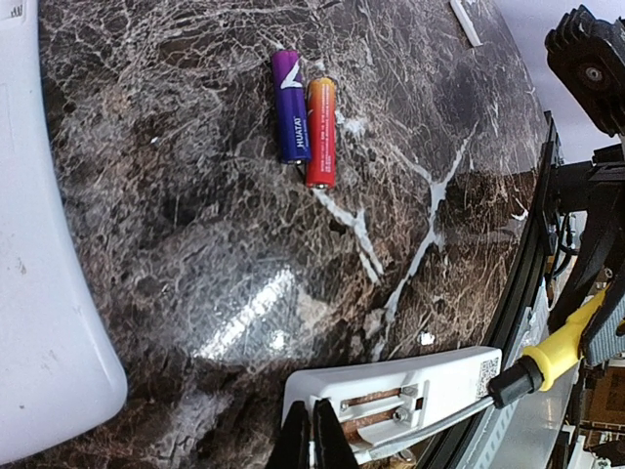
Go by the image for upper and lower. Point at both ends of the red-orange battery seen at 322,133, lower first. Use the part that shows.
321,187 and 322,78
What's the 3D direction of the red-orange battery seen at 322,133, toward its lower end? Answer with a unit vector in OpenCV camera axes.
x=-0.02, y=0.99, z=-0.12
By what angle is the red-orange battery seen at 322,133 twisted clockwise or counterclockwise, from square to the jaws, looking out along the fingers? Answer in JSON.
{"direction": "CW", "degrees": 3}
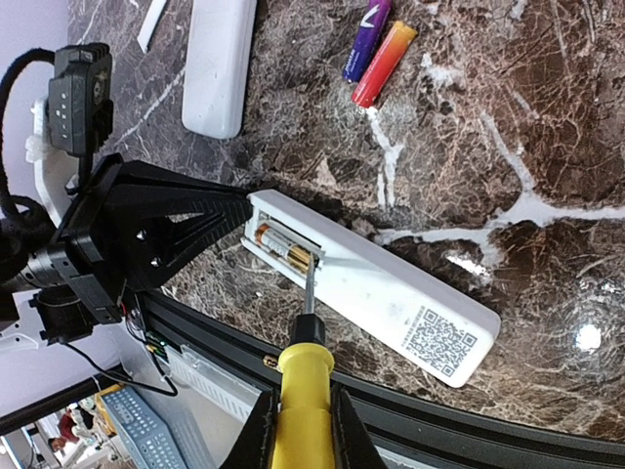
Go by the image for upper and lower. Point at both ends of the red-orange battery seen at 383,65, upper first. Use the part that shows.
407,25 and 359,105
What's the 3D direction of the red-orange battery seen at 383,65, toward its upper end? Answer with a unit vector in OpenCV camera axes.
x=0.44, y=-0.68, z=-0.59
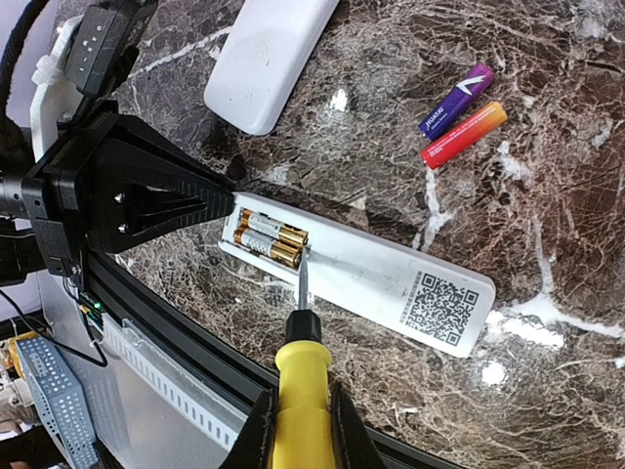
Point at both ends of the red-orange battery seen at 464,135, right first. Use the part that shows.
503,107 and 425,163
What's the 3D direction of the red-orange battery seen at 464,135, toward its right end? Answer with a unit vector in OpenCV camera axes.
x=0.71, y=-0.50, z=-0.50
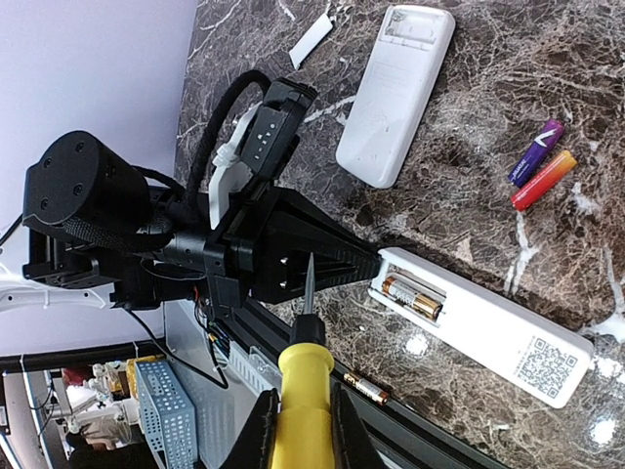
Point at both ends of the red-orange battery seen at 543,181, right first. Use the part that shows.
571,154 and 515,207
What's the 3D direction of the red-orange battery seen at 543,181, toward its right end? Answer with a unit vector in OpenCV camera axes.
x=0.50, y=-0.59, z=-0.63
